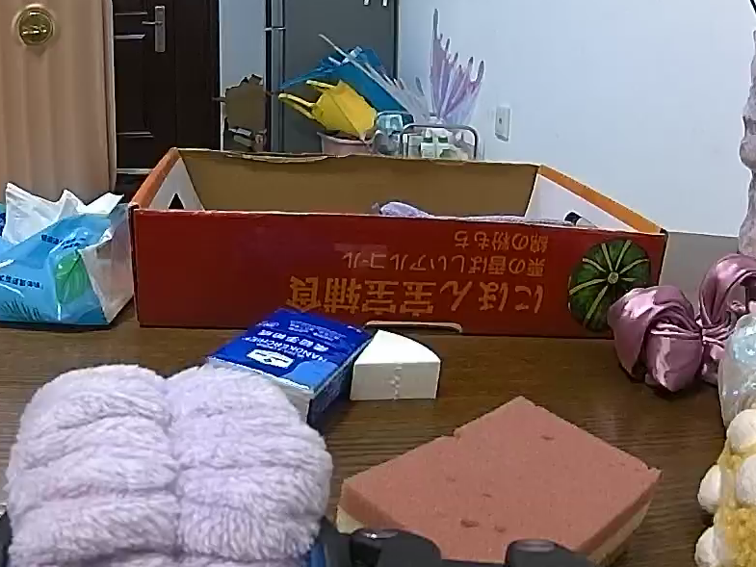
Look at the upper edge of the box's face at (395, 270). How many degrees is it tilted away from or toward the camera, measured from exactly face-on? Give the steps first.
Normal (right, down, forward): (0.16, 0.38, -0.91)
Result: 21 deg toward the camera.
